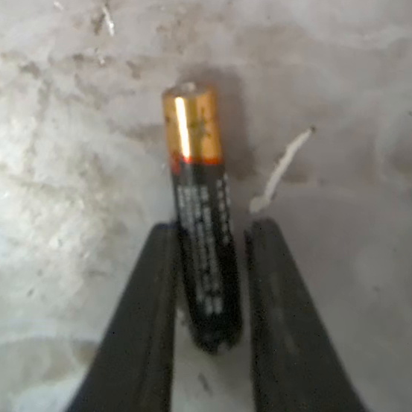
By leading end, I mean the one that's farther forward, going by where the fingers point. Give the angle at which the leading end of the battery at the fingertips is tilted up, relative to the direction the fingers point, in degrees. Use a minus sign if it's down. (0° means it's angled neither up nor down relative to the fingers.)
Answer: 61
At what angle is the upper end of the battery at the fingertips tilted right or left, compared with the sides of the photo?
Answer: 7° left.
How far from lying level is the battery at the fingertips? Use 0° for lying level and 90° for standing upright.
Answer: 1°.
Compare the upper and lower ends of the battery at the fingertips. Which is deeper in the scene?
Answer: Lower.
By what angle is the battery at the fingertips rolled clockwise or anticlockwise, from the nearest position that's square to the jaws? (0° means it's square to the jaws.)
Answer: 8° anticlockwise.
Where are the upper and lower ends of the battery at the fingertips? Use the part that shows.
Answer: (187, 81) and (219, 351)
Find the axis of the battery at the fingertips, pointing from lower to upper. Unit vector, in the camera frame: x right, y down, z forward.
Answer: [-0.13, -0.92, -0.38]
